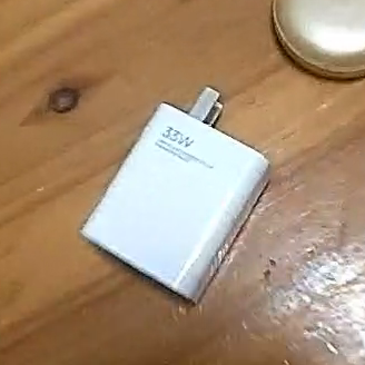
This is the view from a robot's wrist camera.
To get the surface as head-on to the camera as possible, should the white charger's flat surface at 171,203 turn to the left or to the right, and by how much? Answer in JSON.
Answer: {"turn": "right", "degrees": 7}
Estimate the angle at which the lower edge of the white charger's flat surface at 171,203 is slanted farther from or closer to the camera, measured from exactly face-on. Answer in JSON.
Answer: {"direction": "closer", "degrees": 13}
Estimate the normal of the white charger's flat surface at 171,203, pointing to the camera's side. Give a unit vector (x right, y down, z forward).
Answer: (-0.10, -0.24, -0.96)
